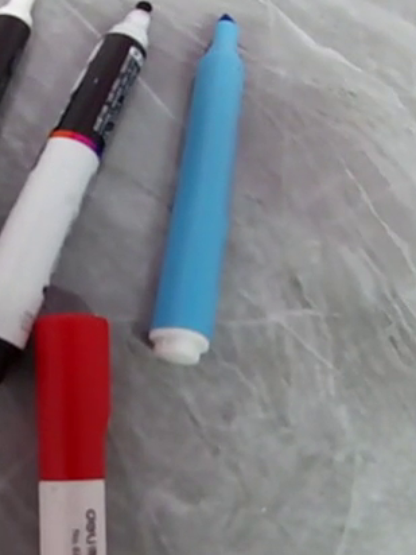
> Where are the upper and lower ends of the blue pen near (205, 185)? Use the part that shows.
(225, 15) and (176, 363)
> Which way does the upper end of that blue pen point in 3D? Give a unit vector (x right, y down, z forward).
x=0.16, y=-0.92, z=0.37
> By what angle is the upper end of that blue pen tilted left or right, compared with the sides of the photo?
right by 8°
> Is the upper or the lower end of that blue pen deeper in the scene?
upper
